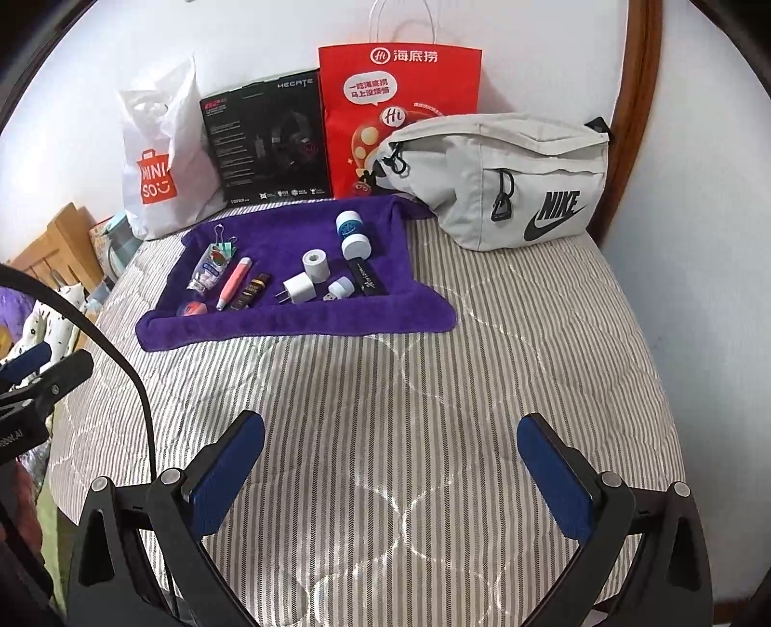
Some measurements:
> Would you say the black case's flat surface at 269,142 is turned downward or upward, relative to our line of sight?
down
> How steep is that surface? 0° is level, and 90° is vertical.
90°
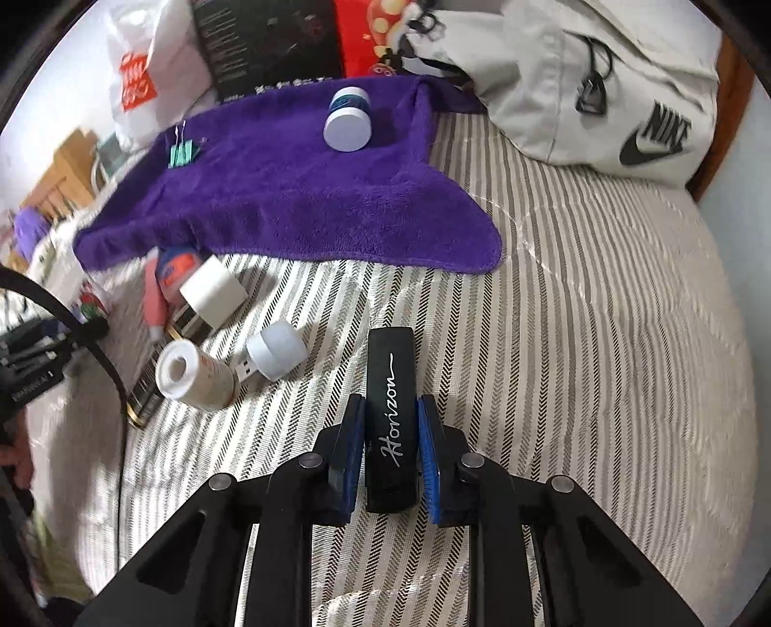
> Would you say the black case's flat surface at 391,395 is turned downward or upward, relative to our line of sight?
up
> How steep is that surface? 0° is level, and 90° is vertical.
2°
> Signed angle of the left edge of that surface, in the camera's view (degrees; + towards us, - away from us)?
-2
